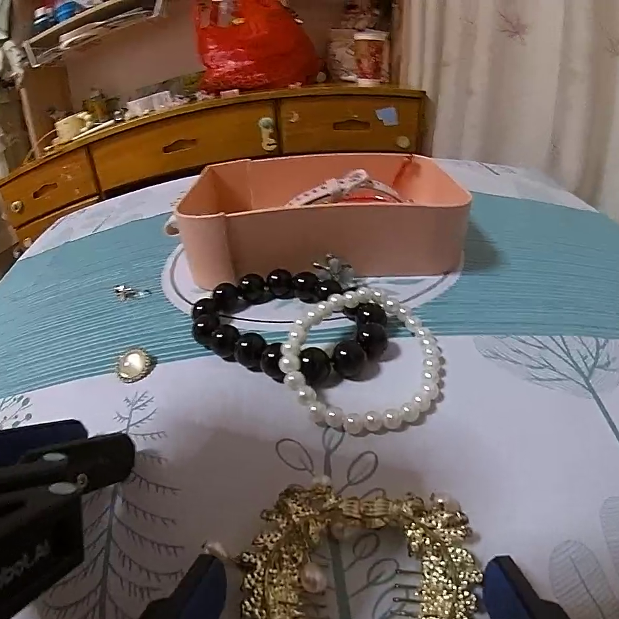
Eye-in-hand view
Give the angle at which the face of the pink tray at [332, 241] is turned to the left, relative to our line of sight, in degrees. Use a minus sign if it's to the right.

-5

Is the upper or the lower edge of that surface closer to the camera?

the upper edge

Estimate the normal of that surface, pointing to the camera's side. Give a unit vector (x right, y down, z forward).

(0.05, 0.58, -0.81)

